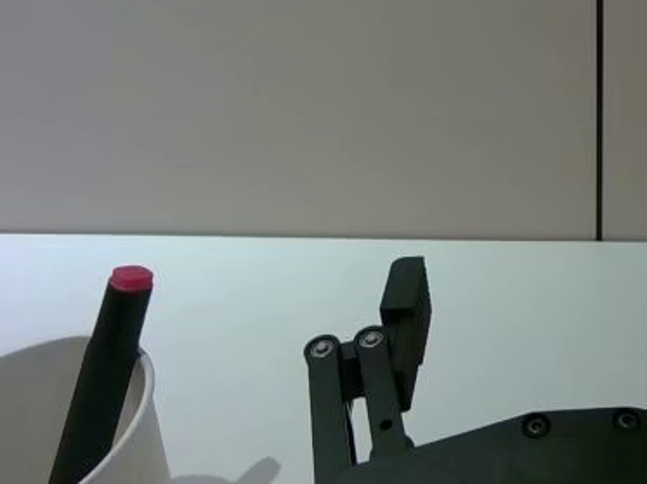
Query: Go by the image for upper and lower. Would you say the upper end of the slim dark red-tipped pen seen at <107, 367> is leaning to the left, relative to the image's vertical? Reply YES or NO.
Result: NO
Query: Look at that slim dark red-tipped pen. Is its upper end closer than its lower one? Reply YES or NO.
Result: YES
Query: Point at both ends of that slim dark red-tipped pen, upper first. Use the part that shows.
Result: <137, 266> and <71, 483>
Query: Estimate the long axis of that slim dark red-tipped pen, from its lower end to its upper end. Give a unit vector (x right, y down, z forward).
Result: x=0.22, y=-0.94, z=-0.24
